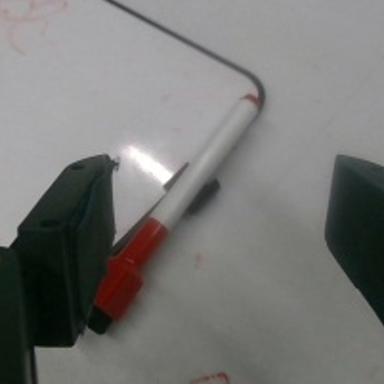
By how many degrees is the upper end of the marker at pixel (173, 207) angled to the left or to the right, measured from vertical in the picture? right by 37 deg
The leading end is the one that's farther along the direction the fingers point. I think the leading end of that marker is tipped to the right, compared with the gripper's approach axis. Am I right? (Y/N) Y
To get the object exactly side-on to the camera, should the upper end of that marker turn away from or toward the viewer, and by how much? turn it toward the viewer by 26 deg
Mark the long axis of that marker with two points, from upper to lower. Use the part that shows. (256, 95) and (86, 324)
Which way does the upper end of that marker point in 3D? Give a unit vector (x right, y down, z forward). [0.53, -0.72, 0.45]
